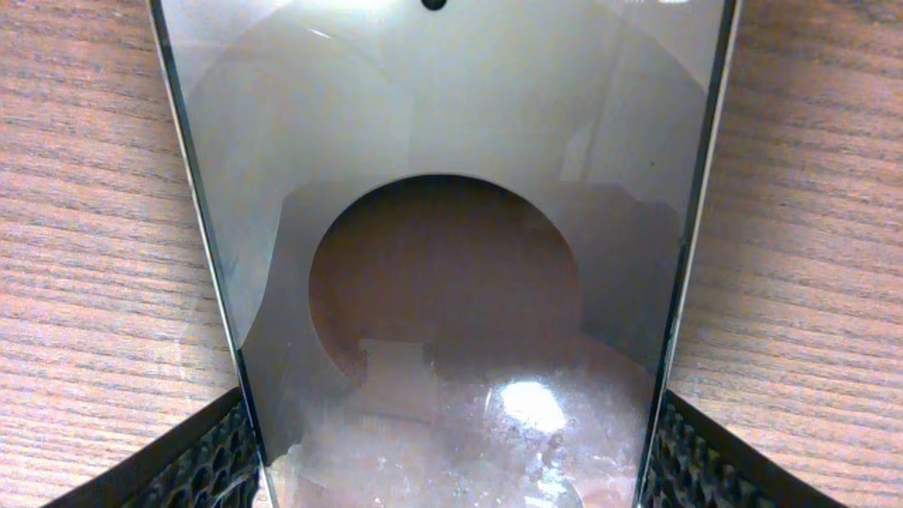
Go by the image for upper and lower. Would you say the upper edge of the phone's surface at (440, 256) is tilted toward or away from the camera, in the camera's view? toward
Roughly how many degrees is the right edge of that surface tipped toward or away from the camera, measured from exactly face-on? 2° toward
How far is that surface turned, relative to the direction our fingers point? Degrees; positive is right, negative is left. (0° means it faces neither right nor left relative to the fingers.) 0
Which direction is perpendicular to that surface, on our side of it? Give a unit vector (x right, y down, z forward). x=-0.02, y=0.36, z=-0.93
